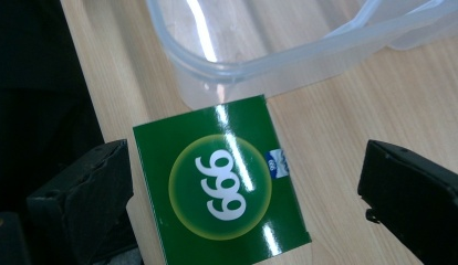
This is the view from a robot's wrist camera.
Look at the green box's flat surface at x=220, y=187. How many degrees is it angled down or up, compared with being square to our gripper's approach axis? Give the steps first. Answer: Normal (right, down, forward): x=0.15, y=-0.19, z=-0.97
Fingers: x=-0.03, y=-0.30, z=0.96
Result: up by 28°
